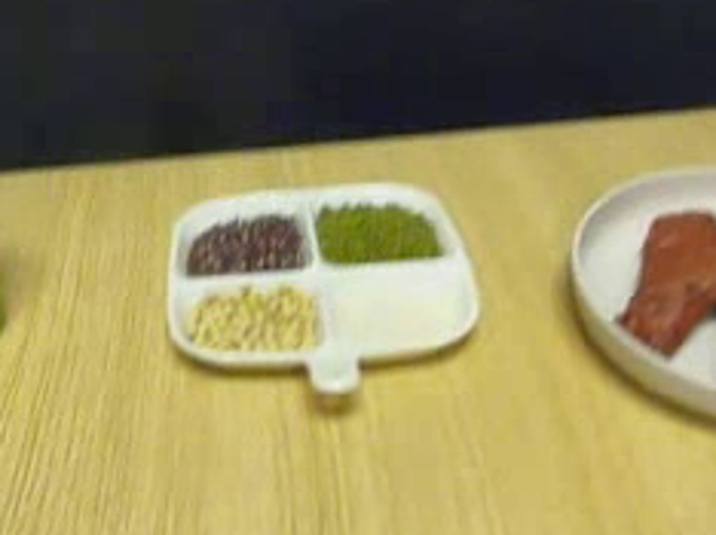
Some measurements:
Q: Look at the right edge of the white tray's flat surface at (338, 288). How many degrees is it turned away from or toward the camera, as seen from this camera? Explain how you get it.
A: Normal (right, down, forward): [-0.03, -0.82, -0.58]
Result: 3 deg toward
